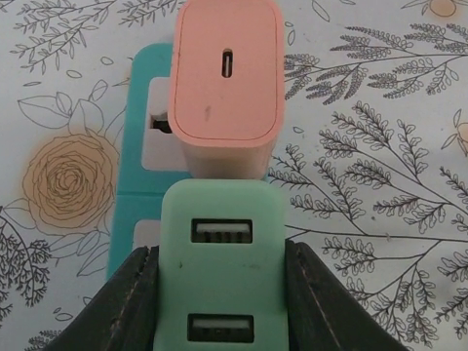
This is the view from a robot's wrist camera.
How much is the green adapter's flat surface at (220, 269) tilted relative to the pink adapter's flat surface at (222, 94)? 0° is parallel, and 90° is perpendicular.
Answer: 1°
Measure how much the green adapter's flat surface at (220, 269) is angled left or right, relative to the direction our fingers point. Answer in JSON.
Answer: {"direction": "left", "degrees": 1}
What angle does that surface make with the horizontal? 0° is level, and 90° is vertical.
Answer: 2°
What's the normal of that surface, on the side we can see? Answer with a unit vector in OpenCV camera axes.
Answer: (0.02, -0.22, -0.98)
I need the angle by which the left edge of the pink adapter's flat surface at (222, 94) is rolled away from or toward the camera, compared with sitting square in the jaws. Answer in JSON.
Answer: {"direction": "away", "degrees": 1}
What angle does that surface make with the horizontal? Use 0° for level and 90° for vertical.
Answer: 2°
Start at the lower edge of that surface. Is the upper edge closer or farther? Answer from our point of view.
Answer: farther
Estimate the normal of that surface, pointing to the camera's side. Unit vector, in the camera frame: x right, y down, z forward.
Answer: (0.01, -0.20, -0.98)
